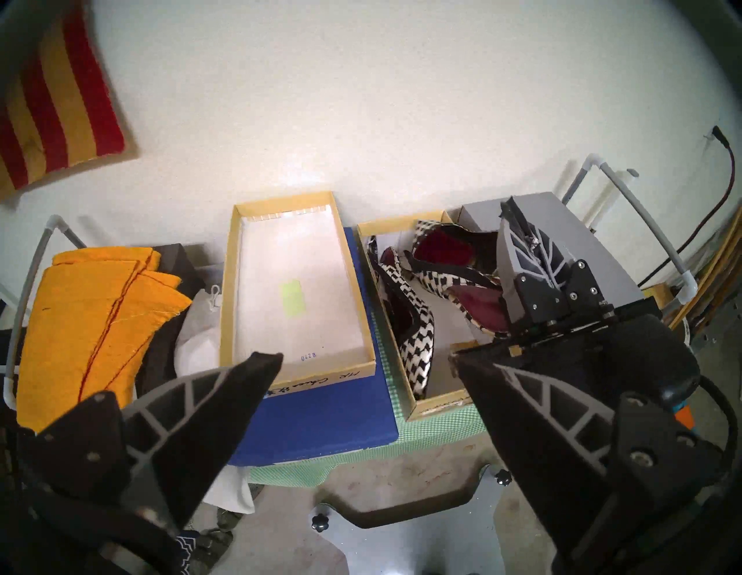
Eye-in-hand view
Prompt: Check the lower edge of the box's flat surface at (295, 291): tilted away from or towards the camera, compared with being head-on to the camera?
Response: Towards.

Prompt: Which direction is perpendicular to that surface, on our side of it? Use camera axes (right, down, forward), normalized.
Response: (-0.02, -0.58, -0.81)

